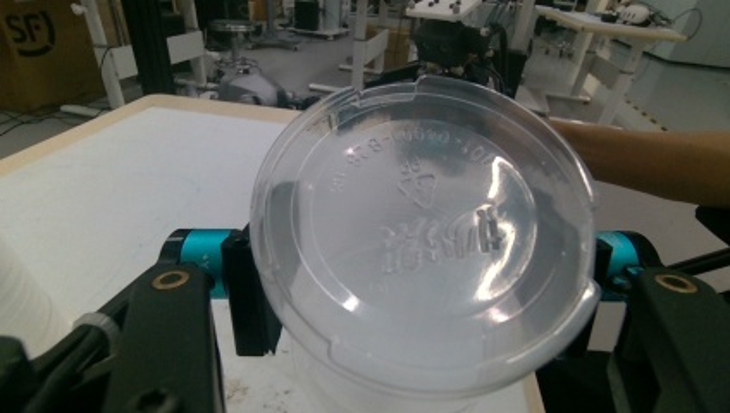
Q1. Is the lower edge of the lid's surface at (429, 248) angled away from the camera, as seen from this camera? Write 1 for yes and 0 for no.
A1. 0

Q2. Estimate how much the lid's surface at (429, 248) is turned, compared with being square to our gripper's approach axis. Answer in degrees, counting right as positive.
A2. -3

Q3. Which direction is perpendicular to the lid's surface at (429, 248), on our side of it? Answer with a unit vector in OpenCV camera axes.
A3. x=-0.04, y=-0.42, z=-0.91

